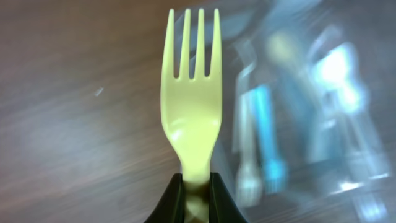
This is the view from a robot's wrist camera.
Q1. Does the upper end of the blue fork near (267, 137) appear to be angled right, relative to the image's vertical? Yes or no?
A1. No

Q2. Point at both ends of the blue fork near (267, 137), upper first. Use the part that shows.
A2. (257, 86) and (278, 193)

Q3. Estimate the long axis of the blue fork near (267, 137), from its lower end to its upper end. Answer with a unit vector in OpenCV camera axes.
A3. x=-0.17, y=-0.98, z=0.09

